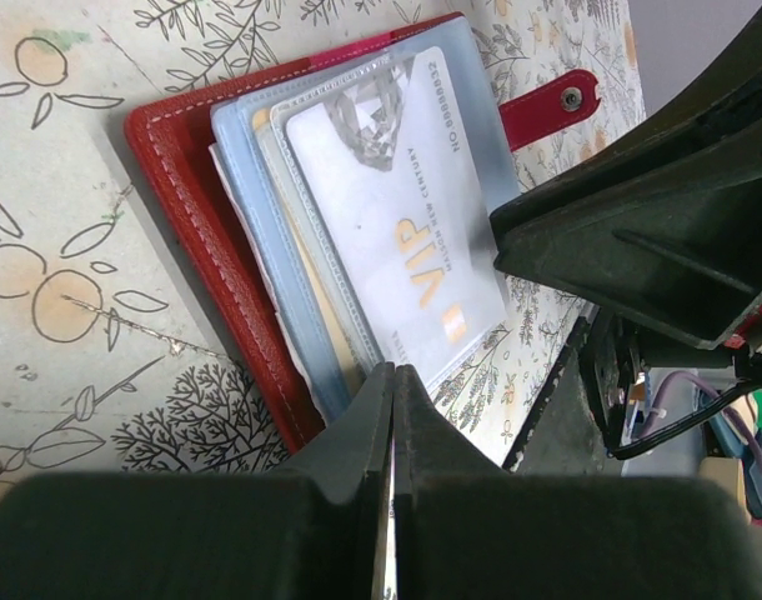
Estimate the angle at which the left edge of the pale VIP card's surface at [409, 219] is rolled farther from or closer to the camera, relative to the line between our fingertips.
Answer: 46° closer.
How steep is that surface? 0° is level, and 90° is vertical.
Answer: 15°.
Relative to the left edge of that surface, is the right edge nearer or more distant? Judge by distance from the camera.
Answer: More distant.
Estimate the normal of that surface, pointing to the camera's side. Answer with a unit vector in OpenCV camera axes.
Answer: [0.69, 0.16, -0.71]
